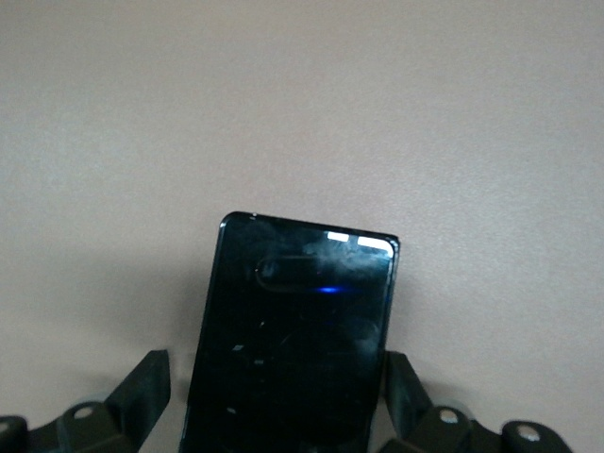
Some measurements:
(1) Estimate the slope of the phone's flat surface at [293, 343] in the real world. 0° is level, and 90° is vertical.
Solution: 1 degree.
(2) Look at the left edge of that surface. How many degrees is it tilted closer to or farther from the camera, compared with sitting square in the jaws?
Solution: Farther from the camera by 5 degrees.
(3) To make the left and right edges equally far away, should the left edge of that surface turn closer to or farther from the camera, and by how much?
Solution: Turn it closer to the camera by 7 degrees.
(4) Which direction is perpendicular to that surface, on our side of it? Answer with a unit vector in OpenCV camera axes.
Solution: (-0.09, -0.09, -0.99)
